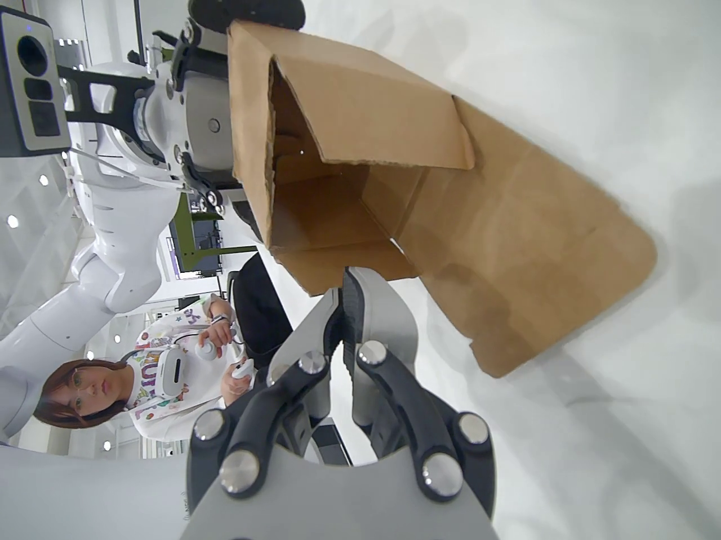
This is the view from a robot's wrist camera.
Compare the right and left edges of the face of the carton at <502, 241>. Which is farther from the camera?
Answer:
The left edge
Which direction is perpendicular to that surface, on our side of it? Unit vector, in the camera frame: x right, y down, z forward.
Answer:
[-0.85, 0.16, -0.51]
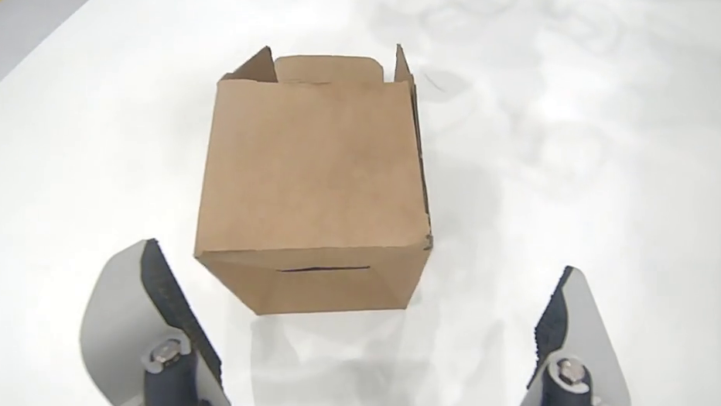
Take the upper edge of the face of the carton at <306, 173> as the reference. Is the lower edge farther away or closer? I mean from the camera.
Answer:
Closer
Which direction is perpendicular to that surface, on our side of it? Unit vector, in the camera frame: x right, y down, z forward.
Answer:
[0.00, -0.51, -0.86]
